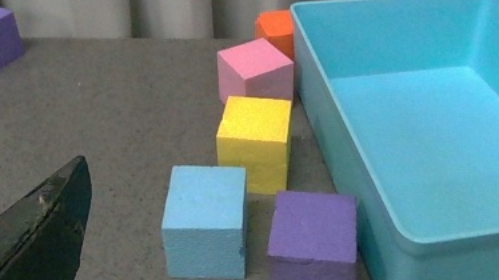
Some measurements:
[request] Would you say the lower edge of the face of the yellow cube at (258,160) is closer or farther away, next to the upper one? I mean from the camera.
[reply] farther away
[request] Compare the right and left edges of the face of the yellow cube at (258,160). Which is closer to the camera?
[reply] the right edge
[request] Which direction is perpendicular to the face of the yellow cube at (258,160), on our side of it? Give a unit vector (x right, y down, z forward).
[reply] (-0.15, 0.68, -0.72)
